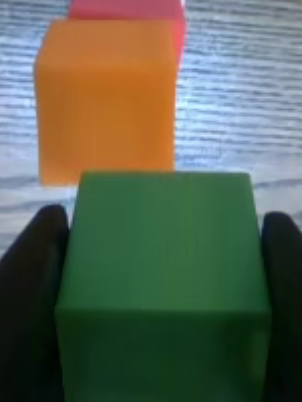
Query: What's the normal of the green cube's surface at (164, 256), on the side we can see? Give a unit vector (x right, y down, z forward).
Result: [0.02, -0.72, -0.70]
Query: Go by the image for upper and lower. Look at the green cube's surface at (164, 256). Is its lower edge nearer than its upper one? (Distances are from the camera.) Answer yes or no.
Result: Yes
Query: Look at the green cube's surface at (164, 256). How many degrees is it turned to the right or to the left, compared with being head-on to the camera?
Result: 3° right
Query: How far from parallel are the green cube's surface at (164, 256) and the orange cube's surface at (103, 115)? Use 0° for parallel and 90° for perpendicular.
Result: 73°
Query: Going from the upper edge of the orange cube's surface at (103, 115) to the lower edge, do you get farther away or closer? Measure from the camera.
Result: Farther away
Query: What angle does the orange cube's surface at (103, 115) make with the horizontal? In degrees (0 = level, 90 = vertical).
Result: 5°
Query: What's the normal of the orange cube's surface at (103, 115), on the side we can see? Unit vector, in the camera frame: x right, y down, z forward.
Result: [0.02, 0.46, -0.89]
